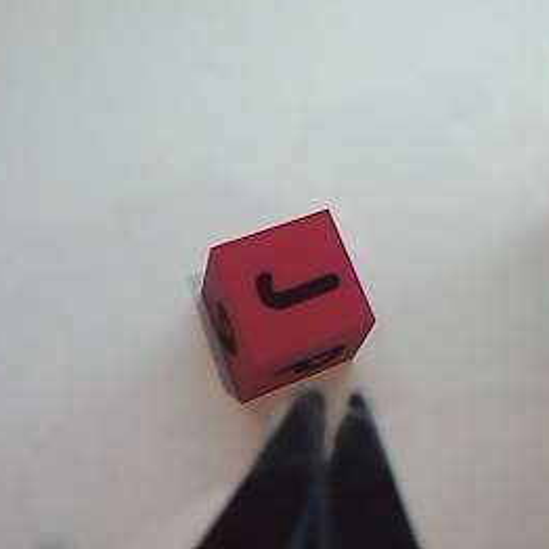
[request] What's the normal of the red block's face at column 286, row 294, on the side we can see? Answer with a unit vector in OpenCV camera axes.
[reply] (0.12, -0.27, -0.96)
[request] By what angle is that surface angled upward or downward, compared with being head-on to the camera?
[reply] 15° up.
